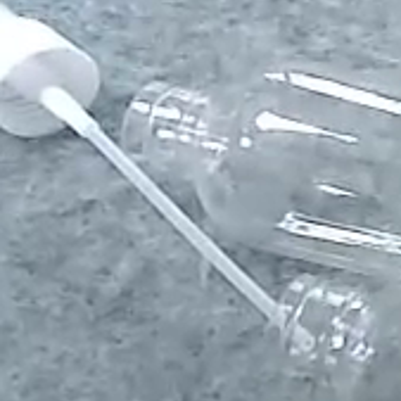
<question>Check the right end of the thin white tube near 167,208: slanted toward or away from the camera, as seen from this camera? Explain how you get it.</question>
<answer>Ends: right 281,319; left 46,87
Axis, left to right (right, down, forward): x=0.54, y=0.58, z=-0.61
Result: Toward the camera</answer>
